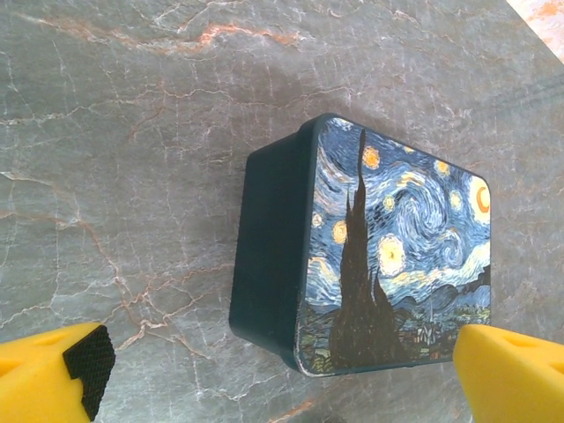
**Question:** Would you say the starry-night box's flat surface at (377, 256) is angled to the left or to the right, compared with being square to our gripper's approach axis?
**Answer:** right

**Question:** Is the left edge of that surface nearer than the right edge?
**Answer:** yes

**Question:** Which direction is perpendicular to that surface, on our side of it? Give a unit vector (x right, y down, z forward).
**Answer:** (0.56, -0.08, -0.83)

